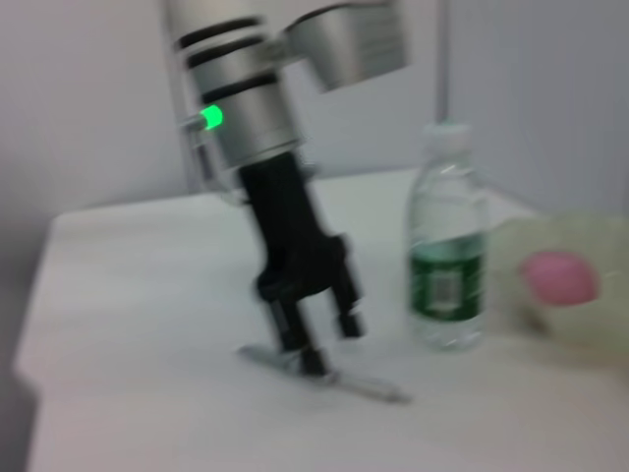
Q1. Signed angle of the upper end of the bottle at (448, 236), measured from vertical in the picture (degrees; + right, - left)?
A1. 1

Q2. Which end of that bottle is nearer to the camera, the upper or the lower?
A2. The upper end

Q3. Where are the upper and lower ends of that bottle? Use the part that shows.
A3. (450, 123) and (447, 349)

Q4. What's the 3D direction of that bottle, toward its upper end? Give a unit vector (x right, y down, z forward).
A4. (-0.05, -0.96, -0.28)

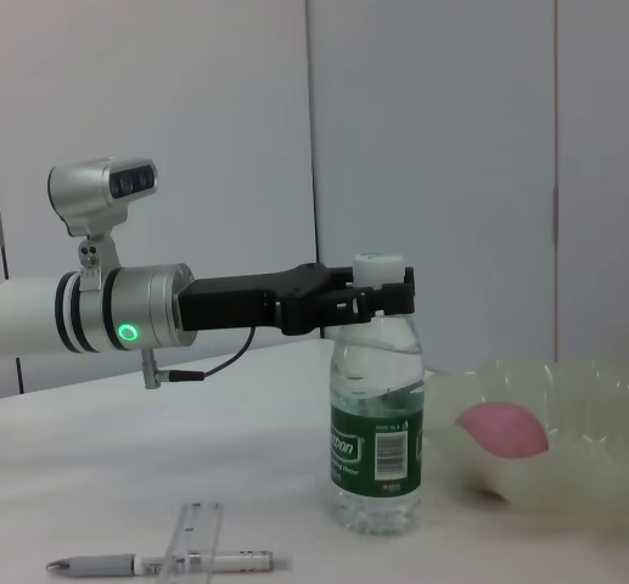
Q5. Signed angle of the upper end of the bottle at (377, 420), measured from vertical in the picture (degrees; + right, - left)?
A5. 0

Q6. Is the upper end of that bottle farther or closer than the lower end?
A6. Closer

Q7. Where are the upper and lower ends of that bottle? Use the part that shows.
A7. (377, 311) and (378, 534)

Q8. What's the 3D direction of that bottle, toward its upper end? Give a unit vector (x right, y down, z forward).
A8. (-0.01, -0.99, -0.13)

